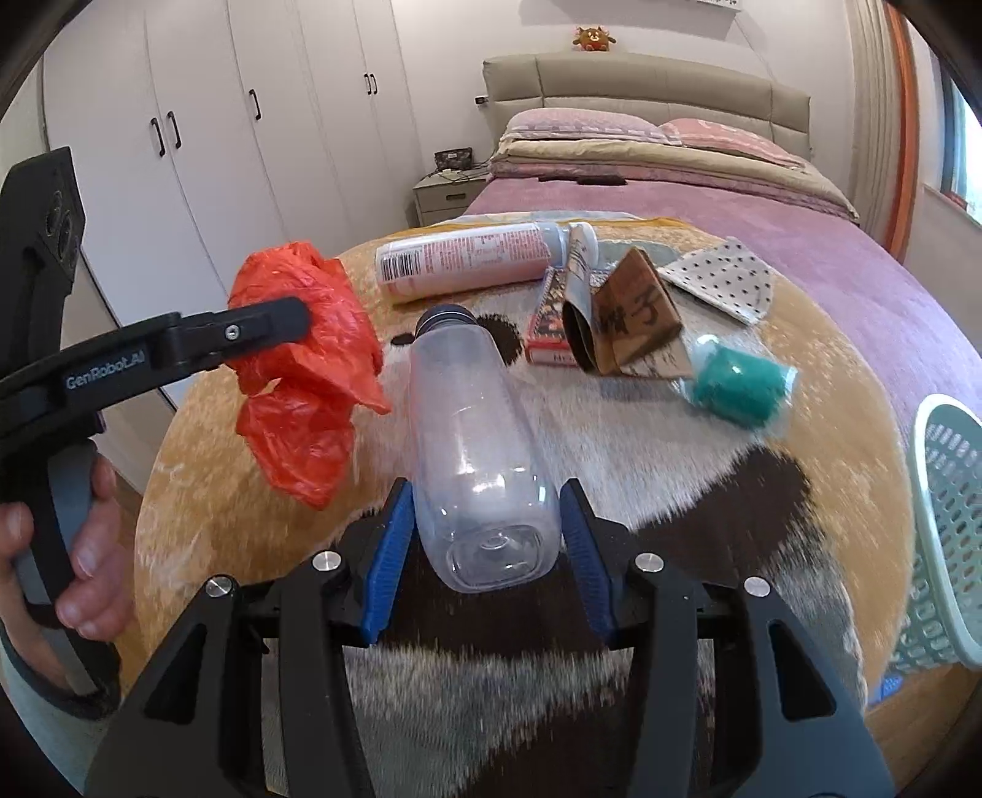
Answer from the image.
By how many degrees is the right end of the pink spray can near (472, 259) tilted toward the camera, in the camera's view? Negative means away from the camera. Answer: 1
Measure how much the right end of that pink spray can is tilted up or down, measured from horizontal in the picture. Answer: 10 degrees up
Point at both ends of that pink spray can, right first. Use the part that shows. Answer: (568, 246) and (377, 279)
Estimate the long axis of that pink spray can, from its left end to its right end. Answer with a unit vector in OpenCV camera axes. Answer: x=0.99, y=-0.16, z=-0.02
